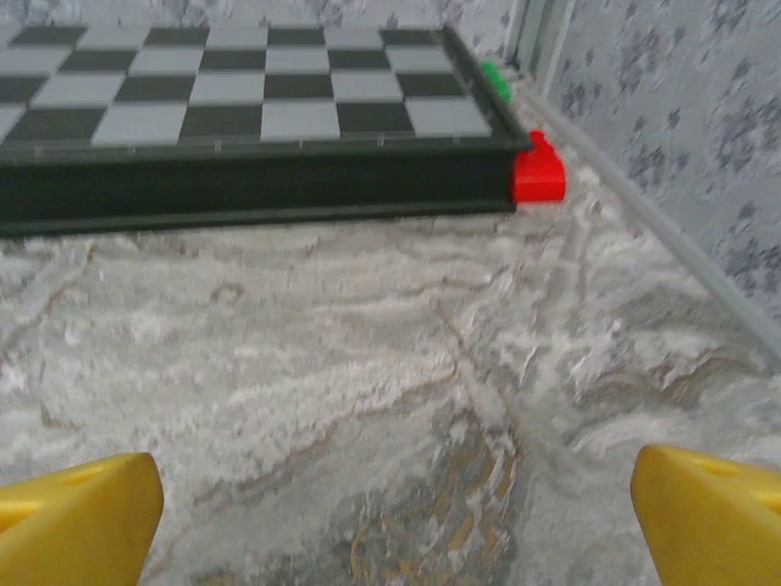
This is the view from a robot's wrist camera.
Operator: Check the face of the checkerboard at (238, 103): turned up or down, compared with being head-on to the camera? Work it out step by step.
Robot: Normal (right, down, forward): (0.06, -0.68, -0.73)
Result: Up.
